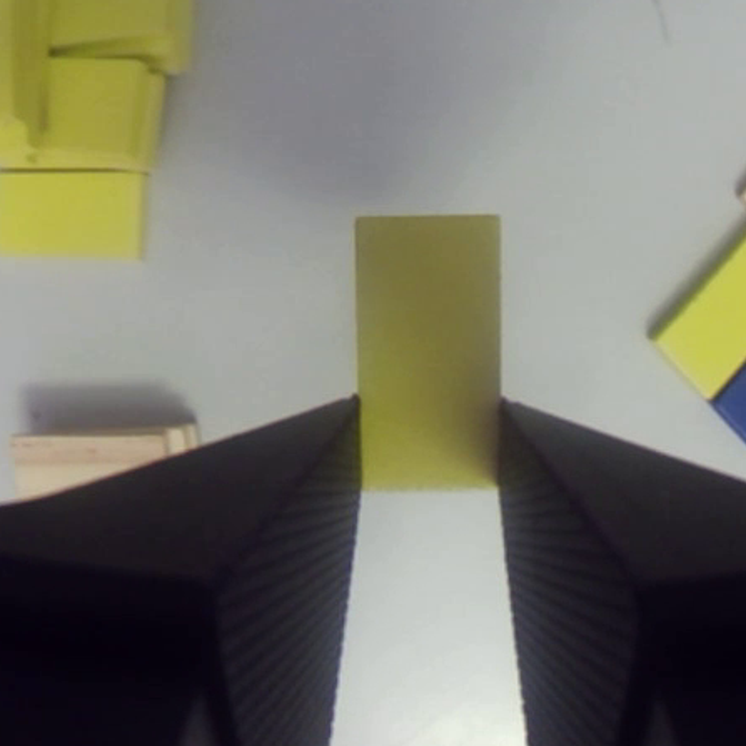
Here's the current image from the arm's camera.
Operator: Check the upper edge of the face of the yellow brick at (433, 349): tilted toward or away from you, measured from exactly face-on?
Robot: Toward
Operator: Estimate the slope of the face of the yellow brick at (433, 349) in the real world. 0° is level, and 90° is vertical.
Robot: 6 deg
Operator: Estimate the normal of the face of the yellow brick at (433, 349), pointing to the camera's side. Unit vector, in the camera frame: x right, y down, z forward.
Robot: x=-0.06, y=0.22, z=-0.97
